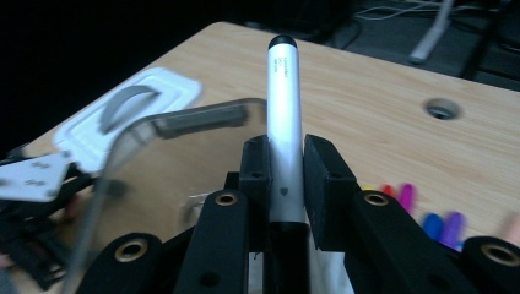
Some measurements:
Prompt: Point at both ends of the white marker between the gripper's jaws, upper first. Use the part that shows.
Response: (280, 35) and (290, 221)

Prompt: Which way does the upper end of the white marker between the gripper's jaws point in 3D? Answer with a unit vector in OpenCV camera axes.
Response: x=-0.02, y=-0.94, z=0.35

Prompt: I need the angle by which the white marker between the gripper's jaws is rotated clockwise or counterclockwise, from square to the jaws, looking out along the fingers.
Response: 1 degree counterclockwise

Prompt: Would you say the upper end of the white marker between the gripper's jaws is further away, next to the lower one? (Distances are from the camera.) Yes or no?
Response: Yes

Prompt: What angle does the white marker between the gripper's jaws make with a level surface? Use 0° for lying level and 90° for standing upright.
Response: 21 degrees

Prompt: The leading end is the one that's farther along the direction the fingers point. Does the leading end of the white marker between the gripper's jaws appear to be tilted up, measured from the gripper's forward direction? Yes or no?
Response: Yes

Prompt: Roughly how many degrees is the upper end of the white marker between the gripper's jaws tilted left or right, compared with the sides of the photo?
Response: 3 degrees left

